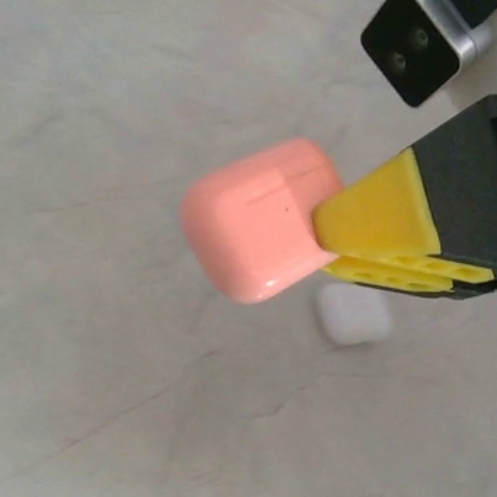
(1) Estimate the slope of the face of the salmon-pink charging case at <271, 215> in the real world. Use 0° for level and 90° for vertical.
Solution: 20°
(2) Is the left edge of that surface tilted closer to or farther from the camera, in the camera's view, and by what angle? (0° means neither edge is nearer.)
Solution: closer by 26°
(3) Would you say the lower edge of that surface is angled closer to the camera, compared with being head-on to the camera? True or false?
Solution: true
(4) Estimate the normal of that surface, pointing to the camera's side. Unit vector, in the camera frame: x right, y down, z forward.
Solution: x=0.39, y=-0.24, z=-0.89
